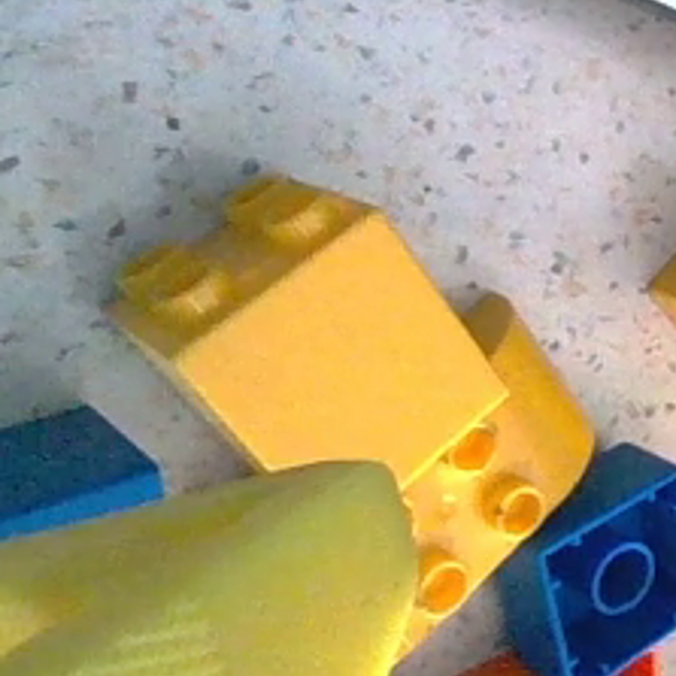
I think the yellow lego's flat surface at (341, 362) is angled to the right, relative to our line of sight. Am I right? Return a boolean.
true
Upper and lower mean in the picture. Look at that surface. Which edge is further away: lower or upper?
the lower edge
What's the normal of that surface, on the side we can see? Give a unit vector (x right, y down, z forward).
(0.35, 0.24, -0.91)
